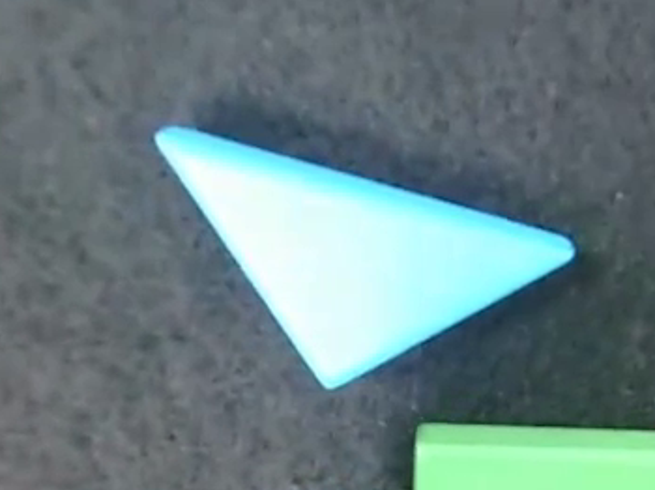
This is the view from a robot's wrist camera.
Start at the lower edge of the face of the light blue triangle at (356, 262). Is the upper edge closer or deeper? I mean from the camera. closer
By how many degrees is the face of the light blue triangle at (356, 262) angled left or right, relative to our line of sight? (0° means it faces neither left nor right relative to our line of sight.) 6° left
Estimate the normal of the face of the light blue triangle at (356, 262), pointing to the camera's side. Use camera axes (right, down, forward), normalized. [-0.14, 0.19, -0.97]
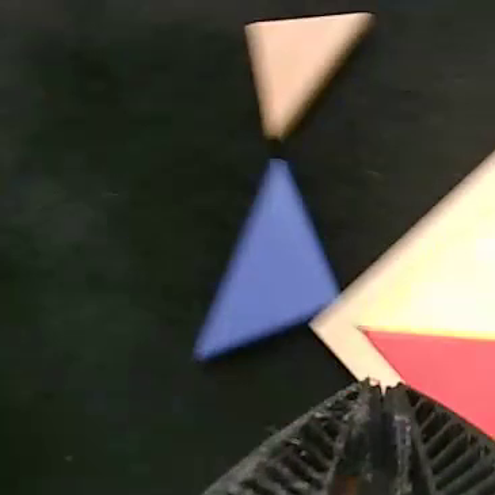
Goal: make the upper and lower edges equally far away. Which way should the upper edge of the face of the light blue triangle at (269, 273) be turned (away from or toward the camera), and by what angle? turn it 7° toward the camera
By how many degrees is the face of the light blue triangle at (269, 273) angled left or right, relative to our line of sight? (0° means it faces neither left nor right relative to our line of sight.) 10° left
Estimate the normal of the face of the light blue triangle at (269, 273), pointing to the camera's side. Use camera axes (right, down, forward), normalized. [-0.20, -0.17, -0.97]
